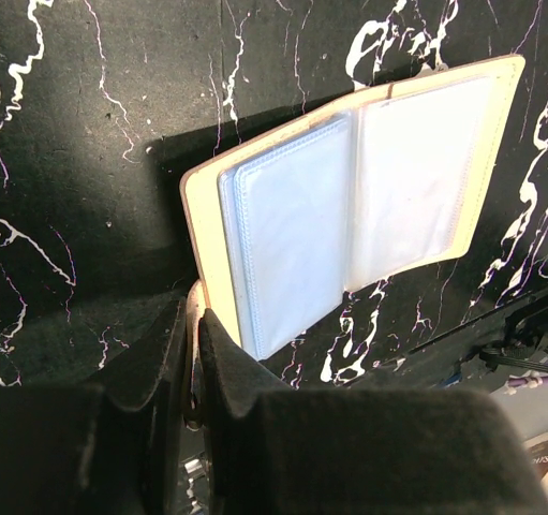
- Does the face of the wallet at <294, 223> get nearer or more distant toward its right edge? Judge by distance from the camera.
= More distant.
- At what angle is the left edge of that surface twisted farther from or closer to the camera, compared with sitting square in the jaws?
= Closer to the camera by 34 degrees.
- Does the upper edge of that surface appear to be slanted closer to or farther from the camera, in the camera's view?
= Closer to the camera.
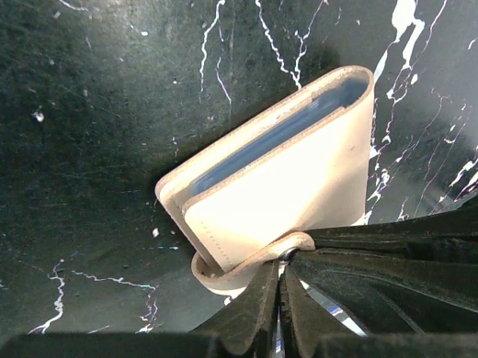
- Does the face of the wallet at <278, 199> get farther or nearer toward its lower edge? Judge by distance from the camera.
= Farther.
